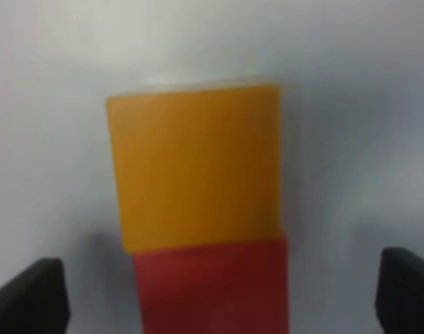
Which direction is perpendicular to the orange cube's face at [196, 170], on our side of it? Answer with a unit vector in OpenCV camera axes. (0.07, 0.26, -0.96)
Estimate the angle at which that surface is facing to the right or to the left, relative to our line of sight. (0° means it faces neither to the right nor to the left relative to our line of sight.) to the right by 2°
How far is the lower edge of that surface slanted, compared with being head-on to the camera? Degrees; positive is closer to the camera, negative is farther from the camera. -16
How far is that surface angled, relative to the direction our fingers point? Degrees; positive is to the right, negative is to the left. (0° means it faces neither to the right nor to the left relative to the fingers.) 1
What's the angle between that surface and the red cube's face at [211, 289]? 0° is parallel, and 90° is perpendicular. 1°
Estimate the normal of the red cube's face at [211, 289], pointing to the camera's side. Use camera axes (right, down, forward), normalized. (0.07, 0.28, -0.96)
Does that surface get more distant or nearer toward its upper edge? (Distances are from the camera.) nearer
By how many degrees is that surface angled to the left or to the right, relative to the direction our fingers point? to the right by 1°
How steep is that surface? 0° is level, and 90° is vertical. 2°
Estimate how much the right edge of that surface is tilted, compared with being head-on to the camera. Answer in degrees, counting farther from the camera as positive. 5
